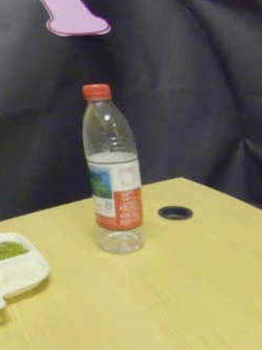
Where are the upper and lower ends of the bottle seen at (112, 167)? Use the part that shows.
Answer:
(93, 84) and (120, 252)
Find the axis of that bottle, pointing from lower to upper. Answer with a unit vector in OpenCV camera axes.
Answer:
x=-0.06, y=-0.99, z=-0.13
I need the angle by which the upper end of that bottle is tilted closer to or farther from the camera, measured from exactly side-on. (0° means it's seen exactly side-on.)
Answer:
closer by 7 degrees
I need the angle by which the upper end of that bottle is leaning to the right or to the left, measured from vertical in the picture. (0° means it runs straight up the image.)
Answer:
left by 9 degrees
